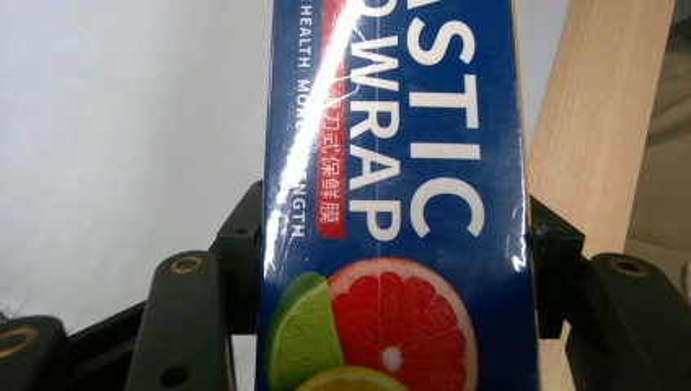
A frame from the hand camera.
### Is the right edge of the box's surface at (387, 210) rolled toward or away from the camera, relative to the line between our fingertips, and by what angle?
1° toward.

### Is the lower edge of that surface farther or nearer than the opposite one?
Nearer.

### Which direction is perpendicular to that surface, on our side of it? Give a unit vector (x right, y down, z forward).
x=-0.01, y=-0.20, z=-0.98

